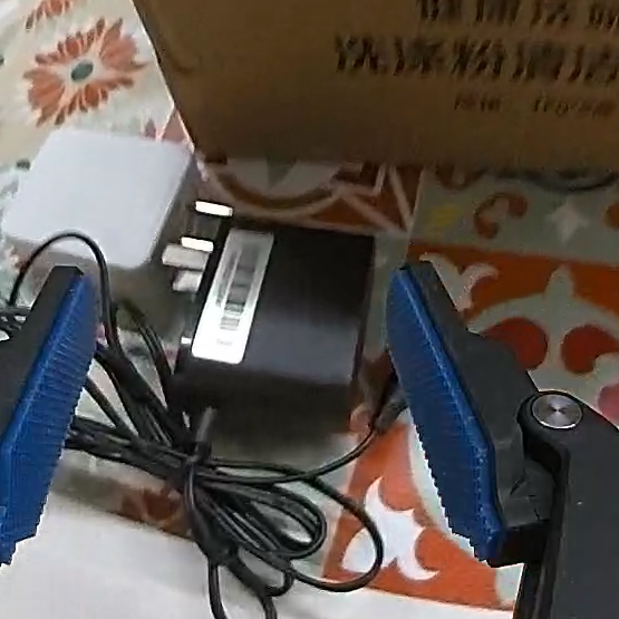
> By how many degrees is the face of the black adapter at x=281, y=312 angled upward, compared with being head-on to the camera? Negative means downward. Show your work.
Normal (right, down, forward): [0.00, -0.49, -0.87]
Result: 29
